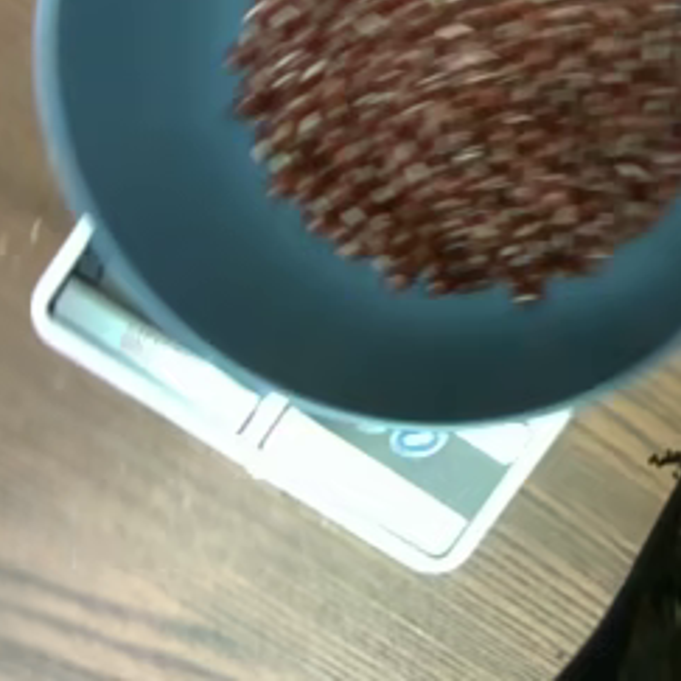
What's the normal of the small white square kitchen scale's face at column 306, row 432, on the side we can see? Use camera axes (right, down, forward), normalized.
x=-0.37, y=0.28, z=-0.89
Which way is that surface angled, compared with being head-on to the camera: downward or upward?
downward
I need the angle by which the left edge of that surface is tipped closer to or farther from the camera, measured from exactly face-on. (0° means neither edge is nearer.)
24 degrees farther from the camera
